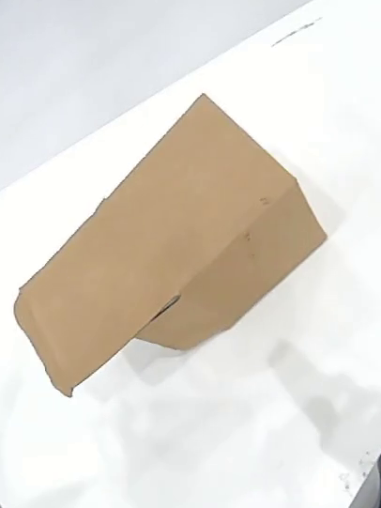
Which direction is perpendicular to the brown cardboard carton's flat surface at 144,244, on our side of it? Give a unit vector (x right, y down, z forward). [-0.46, -0.27, -0.85]
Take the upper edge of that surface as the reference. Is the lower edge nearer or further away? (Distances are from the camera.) nearer
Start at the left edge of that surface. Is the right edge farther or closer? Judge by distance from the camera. closer
